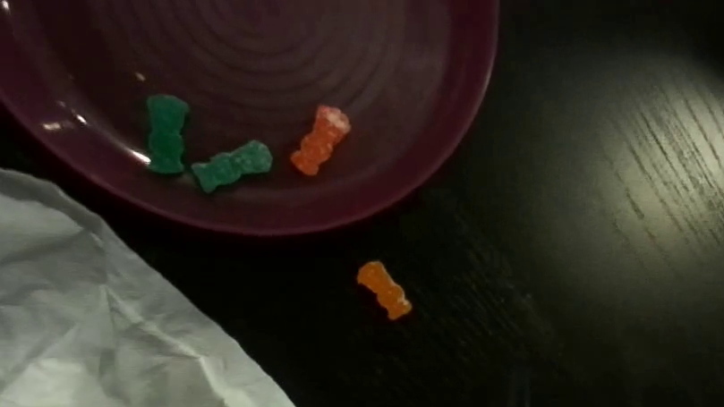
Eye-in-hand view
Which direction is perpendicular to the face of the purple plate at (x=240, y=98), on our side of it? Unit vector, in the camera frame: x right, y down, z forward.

(0.03, 0.07, -1.00)

